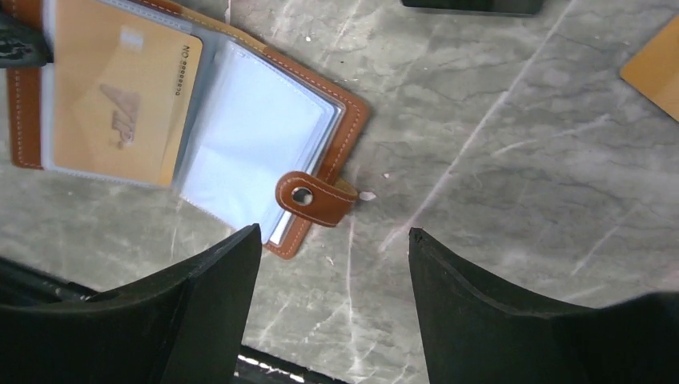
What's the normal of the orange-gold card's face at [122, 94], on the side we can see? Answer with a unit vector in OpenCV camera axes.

[0.25, 0.62, -0.75]

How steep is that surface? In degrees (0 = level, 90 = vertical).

37°.

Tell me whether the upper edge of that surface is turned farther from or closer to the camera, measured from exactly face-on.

Closer to the camera.

